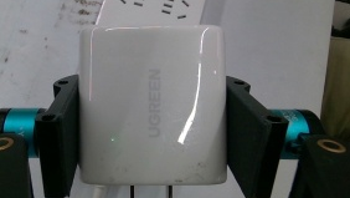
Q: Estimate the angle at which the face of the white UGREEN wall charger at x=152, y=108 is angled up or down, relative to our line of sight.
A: 3 degrees down
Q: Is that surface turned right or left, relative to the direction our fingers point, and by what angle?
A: 4 degrees left
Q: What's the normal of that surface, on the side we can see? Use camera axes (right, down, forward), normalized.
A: (0.12, 0.01, -0.99)
